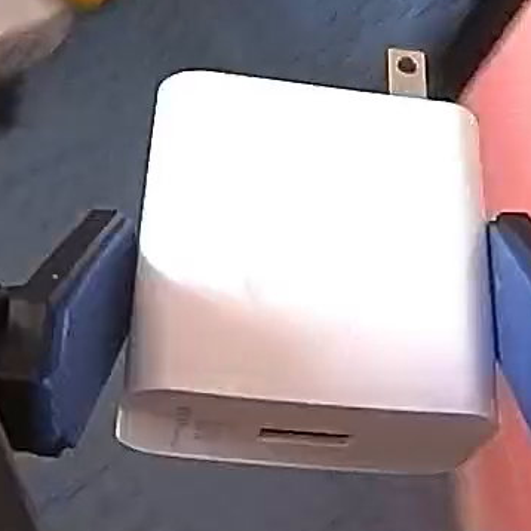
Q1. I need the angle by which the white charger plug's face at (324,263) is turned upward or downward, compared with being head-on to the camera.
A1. 26 deg up.

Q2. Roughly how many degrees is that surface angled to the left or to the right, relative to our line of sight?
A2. 10 deg right.

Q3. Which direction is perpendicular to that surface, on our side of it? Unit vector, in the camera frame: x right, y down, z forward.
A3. (0.12, -0.44, -0.89)

